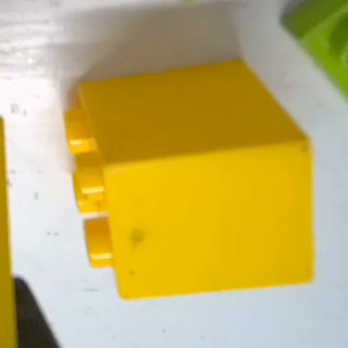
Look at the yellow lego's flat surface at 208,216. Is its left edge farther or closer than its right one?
closer
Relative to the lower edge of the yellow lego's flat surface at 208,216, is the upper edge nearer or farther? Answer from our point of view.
nearer
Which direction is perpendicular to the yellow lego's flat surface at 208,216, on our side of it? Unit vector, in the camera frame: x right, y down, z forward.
(0.27, 0.56, -0.78)
